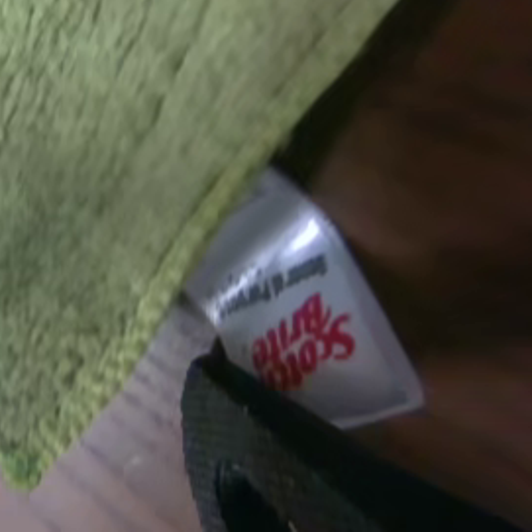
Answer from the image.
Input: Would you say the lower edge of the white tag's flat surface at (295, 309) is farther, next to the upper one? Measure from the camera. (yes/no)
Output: Yes.
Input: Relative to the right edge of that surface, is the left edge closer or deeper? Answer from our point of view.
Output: Deeper.
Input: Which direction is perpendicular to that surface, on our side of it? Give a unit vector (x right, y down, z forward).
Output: (-0.20, 0.38, -0.90)
